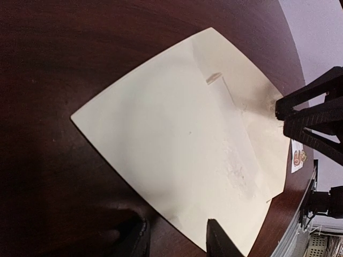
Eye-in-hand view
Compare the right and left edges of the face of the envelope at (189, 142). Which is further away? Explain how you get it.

Normal (right, down, forward): x=0.60, y=-0.09, z=-0.80
Result: The right edge

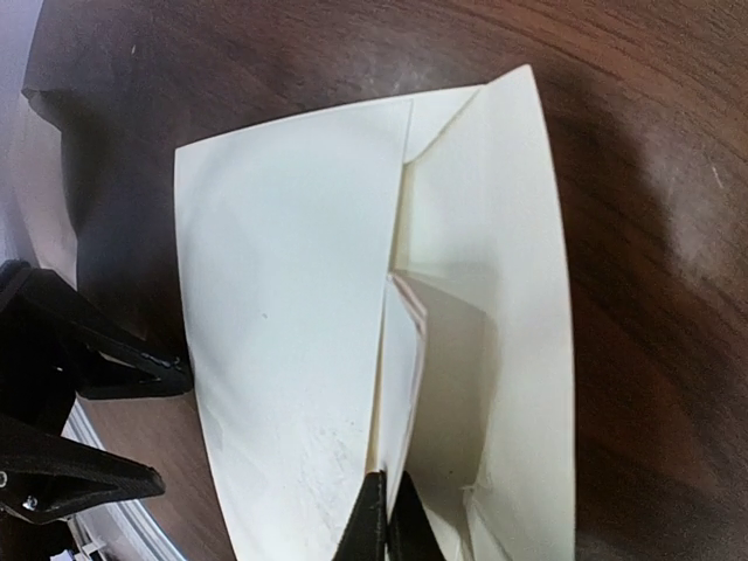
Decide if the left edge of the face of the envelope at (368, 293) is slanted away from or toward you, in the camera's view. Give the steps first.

Normal (right, down, forward): x=-0.52, y=0.14, z=-0.84
Result: Away from me

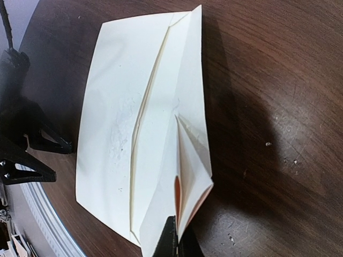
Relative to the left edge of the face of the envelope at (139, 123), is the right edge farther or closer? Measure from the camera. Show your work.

Normal (right, down, forward): x=-0.48, y=0.00, z=-0.88
Result: Closer

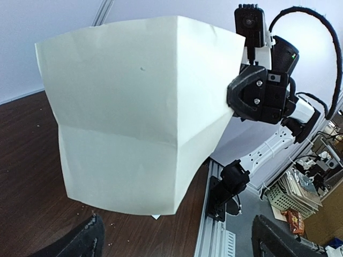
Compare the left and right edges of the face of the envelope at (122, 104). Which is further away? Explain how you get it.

Normal (right, down, forward): x=-0.17, y=0.46, z=-0.87
Result: The left edge

